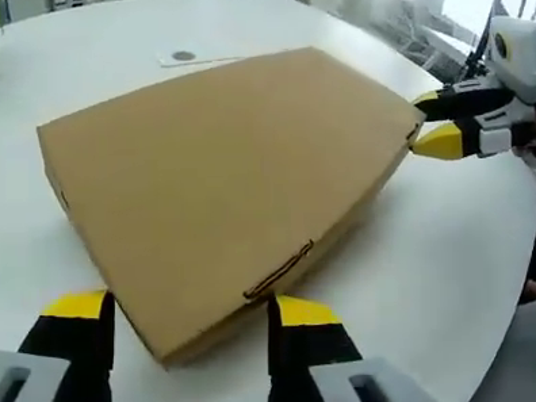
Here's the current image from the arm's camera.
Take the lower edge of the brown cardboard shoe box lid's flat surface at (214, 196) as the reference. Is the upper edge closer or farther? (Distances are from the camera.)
Farther
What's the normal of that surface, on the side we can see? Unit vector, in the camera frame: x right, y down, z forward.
[0.23, -0.60, -0.76]
